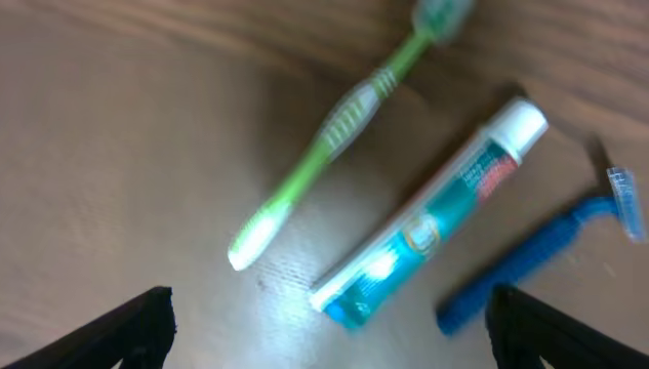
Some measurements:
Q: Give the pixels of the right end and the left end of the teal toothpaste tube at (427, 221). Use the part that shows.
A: (540, 108) and (326, 322)
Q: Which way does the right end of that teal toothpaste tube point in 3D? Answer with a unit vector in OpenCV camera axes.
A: [0.65, -0.73, -0.20]
